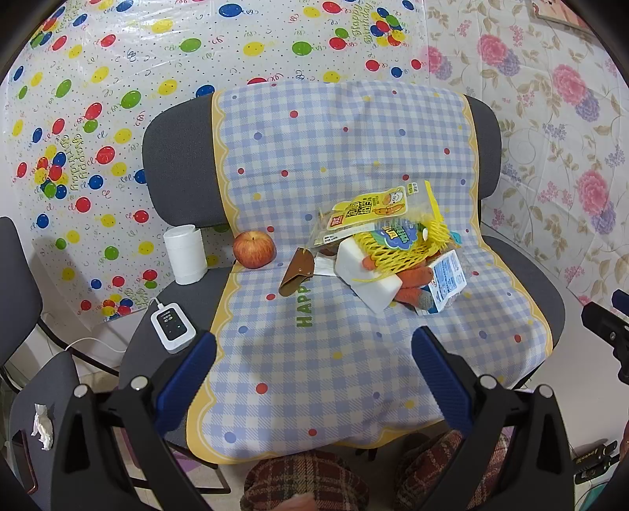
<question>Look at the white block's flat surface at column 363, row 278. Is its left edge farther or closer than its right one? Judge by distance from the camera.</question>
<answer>farther</answer>
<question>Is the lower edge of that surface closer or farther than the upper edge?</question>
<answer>farther</answer>
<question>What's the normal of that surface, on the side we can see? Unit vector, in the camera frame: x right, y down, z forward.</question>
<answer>[-0.79, 0.45, -0.43]</answer>
